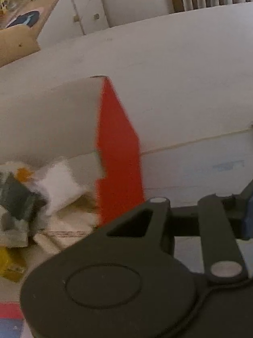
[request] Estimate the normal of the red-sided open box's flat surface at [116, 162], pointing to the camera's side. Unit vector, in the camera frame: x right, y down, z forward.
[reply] [0.91, -0.25, -0.33]
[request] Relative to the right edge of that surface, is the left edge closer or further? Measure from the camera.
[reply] Closer.
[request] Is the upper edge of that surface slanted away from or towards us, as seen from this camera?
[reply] Away from us.
